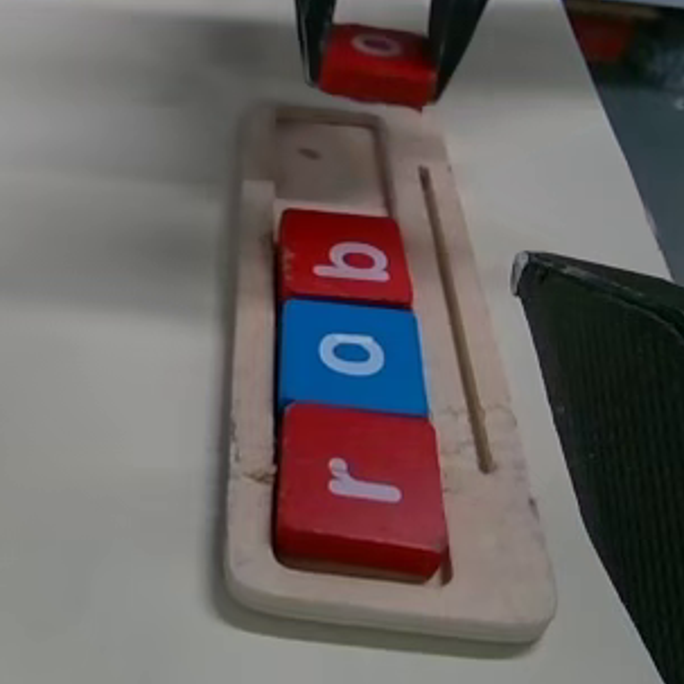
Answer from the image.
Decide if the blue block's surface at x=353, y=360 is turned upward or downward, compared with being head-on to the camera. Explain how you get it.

Normal (right, down, forward): (0.17, -0.69, -0.70)
Result: up

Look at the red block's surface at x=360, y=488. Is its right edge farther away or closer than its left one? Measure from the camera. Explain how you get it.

Normal (right, down, forward): (0.18, -0.69, -0.70)
Result: farther away

